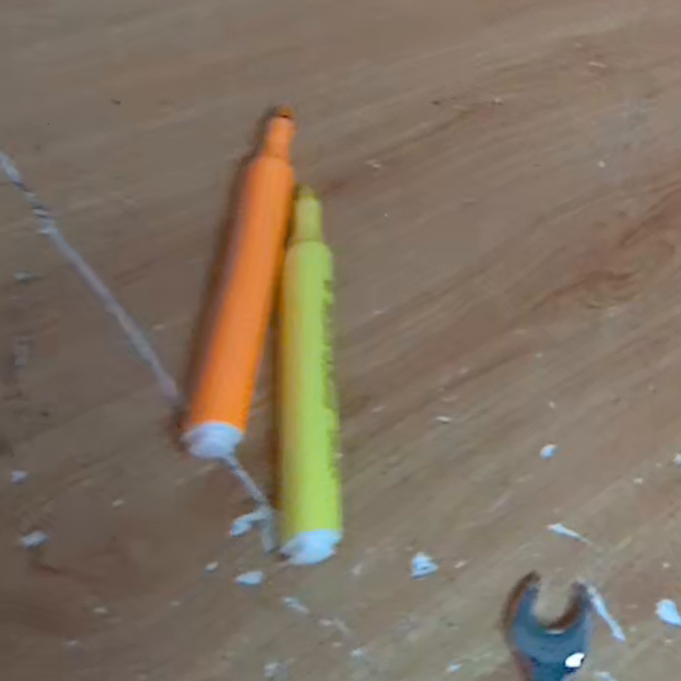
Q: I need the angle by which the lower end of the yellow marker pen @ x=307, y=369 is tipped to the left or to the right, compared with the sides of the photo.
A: To the right by 1 degree
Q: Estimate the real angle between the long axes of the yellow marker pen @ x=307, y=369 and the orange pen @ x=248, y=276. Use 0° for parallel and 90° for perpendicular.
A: 9 degrees
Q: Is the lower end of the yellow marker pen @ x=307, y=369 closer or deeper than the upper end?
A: Closer
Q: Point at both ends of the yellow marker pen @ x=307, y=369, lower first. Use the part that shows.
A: x=310, y=563 and x=304, y=189
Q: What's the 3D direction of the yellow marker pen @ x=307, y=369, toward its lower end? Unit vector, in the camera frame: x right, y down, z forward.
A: (0.08, 0.89, -0.46)
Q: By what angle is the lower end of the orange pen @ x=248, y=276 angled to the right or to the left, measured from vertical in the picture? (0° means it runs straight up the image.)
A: To the left by 12 degrees
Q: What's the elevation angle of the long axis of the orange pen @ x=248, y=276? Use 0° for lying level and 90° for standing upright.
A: 0 degrees
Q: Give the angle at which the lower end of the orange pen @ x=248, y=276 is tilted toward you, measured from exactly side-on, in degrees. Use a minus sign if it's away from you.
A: 31
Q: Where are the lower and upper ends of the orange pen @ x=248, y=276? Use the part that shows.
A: x=208, y=458 and x=284, y=107
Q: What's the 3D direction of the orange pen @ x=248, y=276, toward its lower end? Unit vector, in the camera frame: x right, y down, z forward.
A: (-0.08, 0.88, -0.47)
